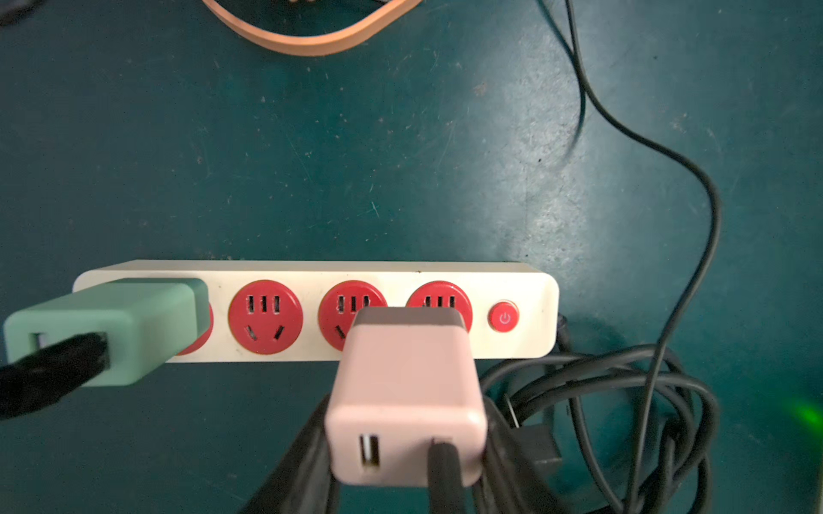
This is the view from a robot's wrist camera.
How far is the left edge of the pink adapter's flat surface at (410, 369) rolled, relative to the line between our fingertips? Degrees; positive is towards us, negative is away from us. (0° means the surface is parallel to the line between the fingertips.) 1
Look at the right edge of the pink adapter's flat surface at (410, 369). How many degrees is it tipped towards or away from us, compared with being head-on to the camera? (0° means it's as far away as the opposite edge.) away from us by 1°
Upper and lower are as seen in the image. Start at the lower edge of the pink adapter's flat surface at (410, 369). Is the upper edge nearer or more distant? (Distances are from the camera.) more distant
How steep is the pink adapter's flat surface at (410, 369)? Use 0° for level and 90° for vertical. 71°
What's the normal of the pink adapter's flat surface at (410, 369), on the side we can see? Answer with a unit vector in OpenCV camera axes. x=0.01, y=-0.89, z=-0.46
